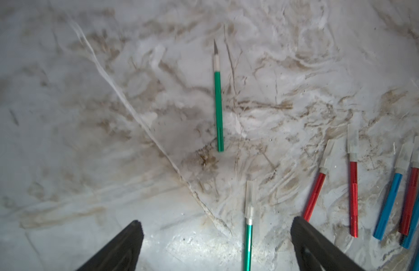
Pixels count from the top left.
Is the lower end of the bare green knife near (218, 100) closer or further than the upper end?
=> Closer
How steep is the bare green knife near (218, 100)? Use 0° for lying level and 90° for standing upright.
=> 1 deg
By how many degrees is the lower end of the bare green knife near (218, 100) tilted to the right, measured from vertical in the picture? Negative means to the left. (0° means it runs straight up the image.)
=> 3
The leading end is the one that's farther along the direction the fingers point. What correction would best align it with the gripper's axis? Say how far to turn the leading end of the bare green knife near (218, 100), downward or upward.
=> Turn it down by 58 deg
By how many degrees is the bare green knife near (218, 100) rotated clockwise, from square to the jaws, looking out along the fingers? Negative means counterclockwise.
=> -3
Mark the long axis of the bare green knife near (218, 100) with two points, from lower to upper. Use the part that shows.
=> (220, 152) and (215, 39)
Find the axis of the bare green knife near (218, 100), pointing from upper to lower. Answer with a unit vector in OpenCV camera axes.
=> x=0.05, y=0.99, z=-0.12
